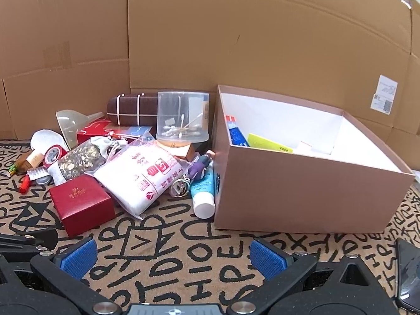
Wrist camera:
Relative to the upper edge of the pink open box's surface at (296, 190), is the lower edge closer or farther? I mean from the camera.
farther

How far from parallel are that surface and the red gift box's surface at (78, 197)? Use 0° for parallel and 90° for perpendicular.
90°

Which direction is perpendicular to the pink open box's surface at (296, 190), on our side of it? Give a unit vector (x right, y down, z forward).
x=0.01, y=0.51, z=-0.86

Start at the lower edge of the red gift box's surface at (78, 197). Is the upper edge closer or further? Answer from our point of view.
further

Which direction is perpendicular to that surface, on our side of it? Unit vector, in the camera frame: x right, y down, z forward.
x=0.06, y=-0.86, z=-0.51

